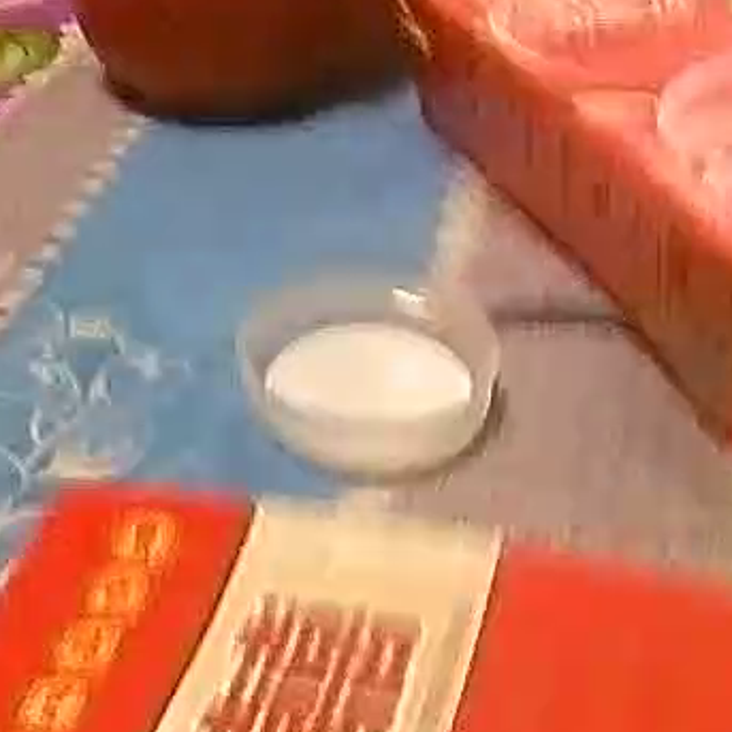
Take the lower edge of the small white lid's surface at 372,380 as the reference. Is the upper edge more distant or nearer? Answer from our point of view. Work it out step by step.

Normal (right, down, forward): x=-0.08, y=-0.79, z=-0.60
Result: more distant

